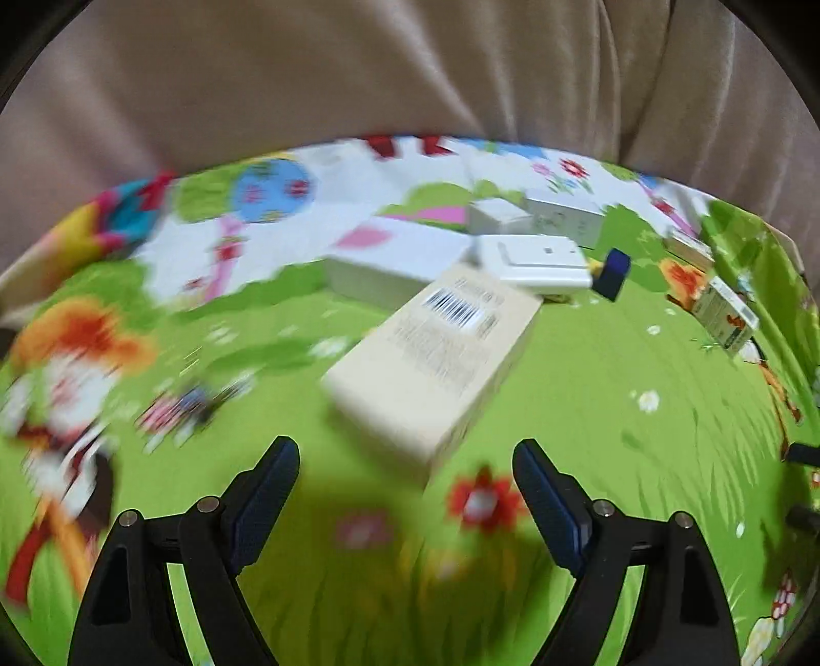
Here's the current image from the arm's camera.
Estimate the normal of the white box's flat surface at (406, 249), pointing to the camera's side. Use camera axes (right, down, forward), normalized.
[-0.01, -0.66, -0.75]
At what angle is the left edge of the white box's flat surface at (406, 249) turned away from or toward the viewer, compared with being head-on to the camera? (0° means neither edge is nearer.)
2° away
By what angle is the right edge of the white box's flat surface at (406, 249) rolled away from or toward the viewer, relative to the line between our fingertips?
2° toward
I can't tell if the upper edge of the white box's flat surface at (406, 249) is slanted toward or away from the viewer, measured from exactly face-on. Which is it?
Away
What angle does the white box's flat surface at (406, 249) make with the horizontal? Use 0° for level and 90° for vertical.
1°
